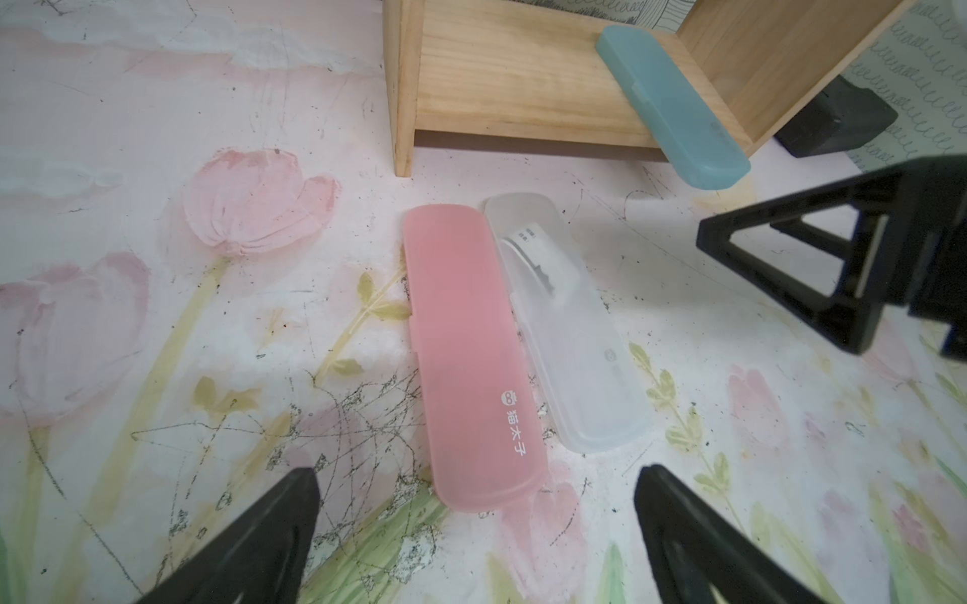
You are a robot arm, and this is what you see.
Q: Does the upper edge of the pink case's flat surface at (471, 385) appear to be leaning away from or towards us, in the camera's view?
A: away
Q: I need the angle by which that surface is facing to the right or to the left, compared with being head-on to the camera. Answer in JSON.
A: {"direction": "right", "degrees": 9}
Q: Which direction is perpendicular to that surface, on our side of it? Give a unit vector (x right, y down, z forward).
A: [0.19, -0.46, -0.87]
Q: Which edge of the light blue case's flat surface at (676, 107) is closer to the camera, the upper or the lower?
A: the lower edge
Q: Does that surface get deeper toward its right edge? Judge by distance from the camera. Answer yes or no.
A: yes
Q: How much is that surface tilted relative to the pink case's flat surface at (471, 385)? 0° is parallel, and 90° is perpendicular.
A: 2 degrees
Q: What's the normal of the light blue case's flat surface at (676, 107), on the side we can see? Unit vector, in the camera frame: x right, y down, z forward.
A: [0.22, -0.45, -0.87]
